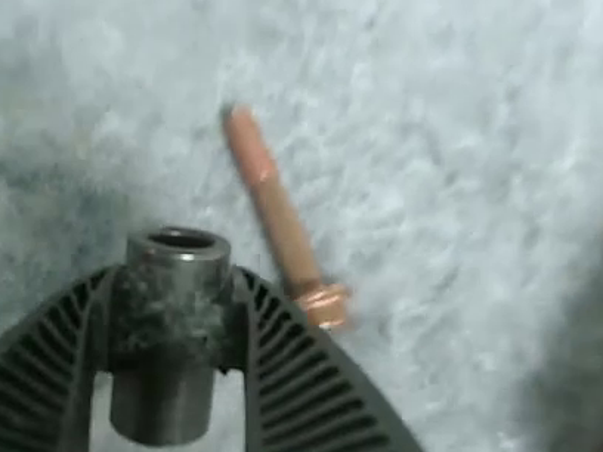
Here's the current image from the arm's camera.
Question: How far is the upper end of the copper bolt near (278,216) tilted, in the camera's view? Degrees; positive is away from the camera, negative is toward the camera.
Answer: 22

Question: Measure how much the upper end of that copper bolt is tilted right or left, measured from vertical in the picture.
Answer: left by 23°

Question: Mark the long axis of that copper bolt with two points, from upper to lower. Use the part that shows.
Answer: (231,107) and (328,331)

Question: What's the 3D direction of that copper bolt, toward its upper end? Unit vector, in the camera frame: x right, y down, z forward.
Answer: [-0.38, -0.86, 0.34]

